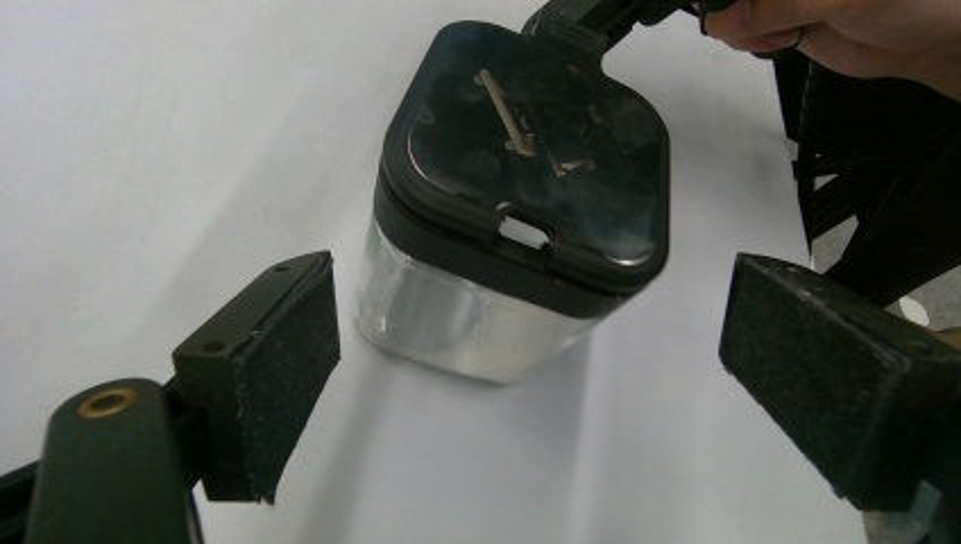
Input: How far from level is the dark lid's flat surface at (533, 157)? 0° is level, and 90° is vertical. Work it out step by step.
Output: Normal (right, down, forward): (0.27, -0.45, -0.85)
Up: (0.30, -0.46, -0.83)
Result: 2°.
